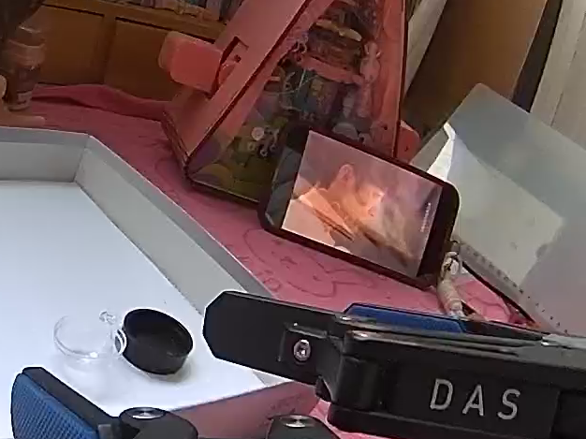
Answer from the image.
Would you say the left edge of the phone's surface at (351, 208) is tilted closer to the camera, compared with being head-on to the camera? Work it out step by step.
Normal (right, down, forward): x=0.33, y=0.11, z=-0.94
Result: Yes
